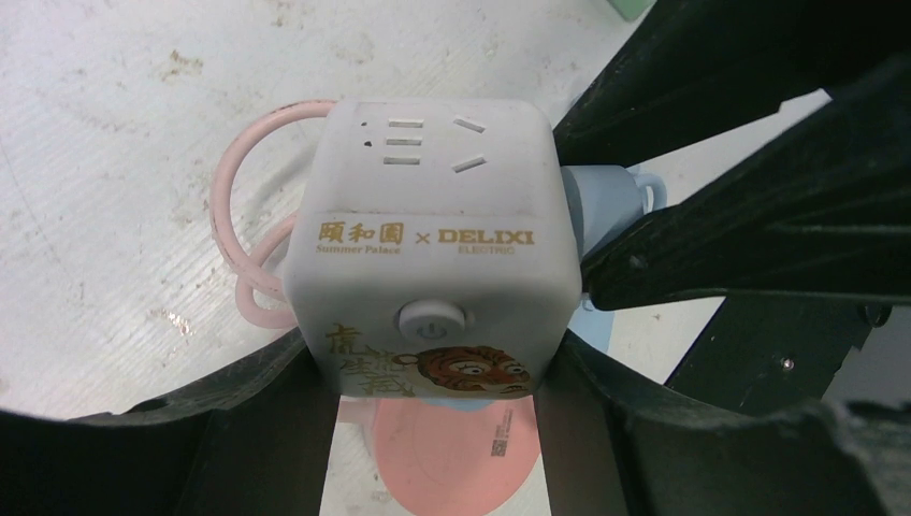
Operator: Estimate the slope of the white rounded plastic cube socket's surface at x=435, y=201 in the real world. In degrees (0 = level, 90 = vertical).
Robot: 35°.
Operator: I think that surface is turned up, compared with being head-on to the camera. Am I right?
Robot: Yep.
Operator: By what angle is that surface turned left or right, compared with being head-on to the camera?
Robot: 0°.
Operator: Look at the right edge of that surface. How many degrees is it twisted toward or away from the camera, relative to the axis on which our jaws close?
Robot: 2° away from the camera.
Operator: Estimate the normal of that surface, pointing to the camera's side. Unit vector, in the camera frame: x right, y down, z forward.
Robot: (0.03, -0.57, -0.82)
